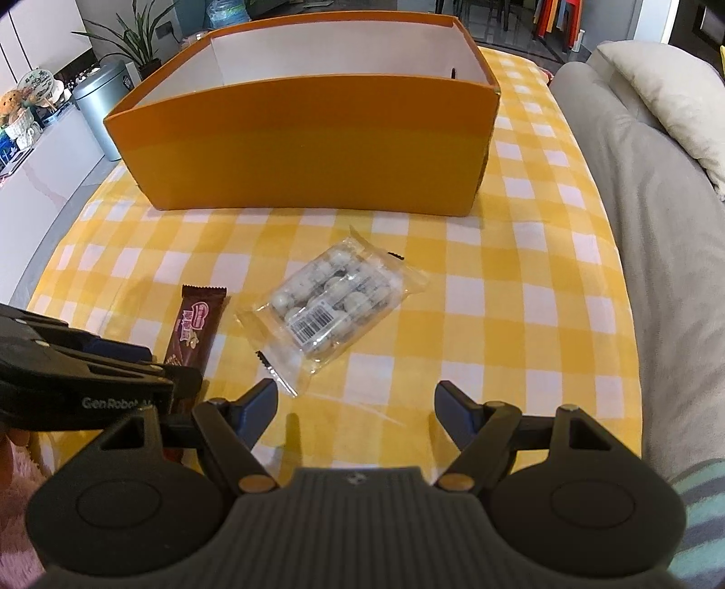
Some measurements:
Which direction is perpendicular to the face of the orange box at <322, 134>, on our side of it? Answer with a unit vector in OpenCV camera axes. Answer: (-0.11, 0.85, -0.52)
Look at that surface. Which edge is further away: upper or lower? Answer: lower
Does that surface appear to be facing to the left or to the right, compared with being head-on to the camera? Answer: left
